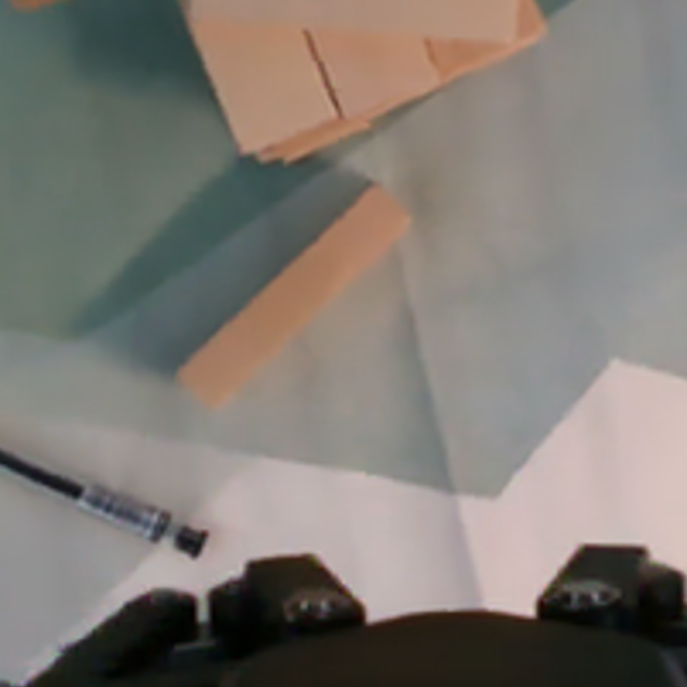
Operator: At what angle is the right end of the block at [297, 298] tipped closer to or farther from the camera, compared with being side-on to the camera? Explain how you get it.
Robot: Ends: right [397, 202]; left [193, 395]
Axis, left to right (right, down, forward): (0.72, -0.68, -0.12)
Result: Closer by 7°
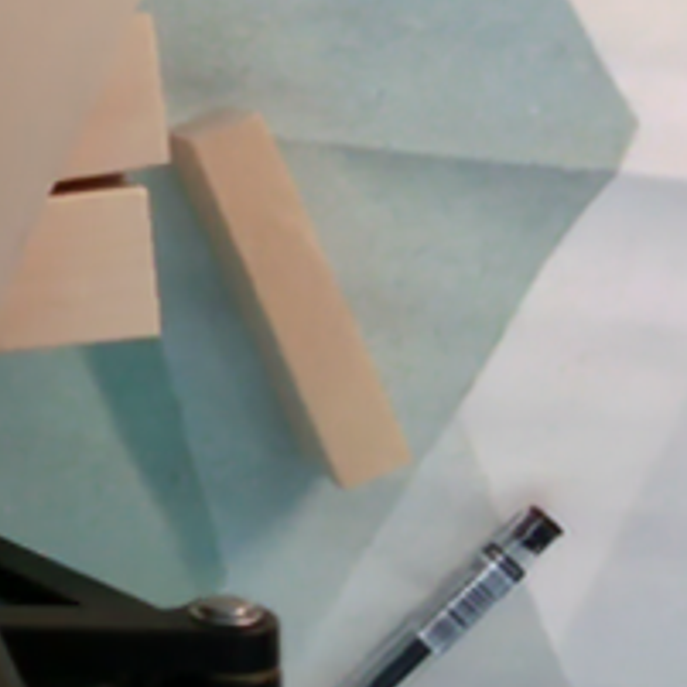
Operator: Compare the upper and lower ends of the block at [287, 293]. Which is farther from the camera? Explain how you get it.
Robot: Ends: lower [371, 479]; upper [208, 117]
Axis, upper to lower (right, down, forward): (0.36, 0.89, 0.29)
Result: Lower
